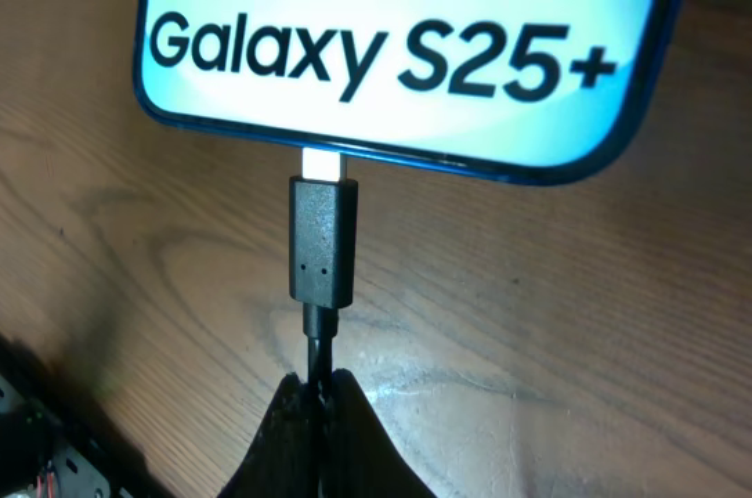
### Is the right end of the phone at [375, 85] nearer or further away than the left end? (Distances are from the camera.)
Nearer.

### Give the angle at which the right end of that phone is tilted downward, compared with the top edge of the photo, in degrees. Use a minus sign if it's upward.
4

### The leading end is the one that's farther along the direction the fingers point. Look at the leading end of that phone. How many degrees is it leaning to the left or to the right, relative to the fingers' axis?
To the left by 63 deg.

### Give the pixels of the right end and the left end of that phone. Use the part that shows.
[648, 105] and [134, 69]

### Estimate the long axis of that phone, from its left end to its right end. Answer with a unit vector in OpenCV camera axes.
(0.94, 0.21, -0.26)

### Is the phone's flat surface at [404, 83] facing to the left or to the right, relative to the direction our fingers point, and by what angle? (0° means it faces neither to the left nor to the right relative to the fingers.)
To the left by 26 deg.

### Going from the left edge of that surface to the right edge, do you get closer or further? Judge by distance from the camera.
Closer.

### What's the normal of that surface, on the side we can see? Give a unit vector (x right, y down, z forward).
(-0.29, 0.12, -0.95)

